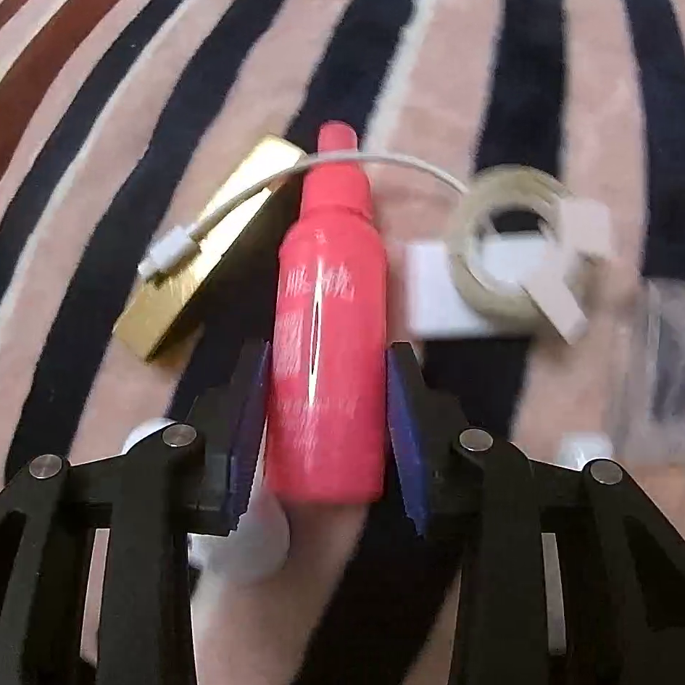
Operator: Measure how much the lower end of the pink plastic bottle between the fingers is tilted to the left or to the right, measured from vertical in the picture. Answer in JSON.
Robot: {"direction": "left", "degrees": 3}
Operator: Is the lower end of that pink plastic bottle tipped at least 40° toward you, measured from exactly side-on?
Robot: no
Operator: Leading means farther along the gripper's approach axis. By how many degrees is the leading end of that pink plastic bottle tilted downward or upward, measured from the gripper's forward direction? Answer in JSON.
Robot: {"direction": "up", "degrees": 48}
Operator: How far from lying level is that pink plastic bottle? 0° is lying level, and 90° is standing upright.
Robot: 4°
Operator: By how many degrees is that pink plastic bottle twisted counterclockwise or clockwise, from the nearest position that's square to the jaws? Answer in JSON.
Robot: {"direction": "CW", "degrees": 5}
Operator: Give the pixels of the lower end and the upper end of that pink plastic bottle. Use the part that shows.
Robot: (318, 506) and (338, 163)
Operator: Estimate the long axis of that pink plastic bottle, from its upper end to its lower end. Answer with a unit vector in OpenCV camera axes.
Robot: [-0.05, 0.97, -0.24]
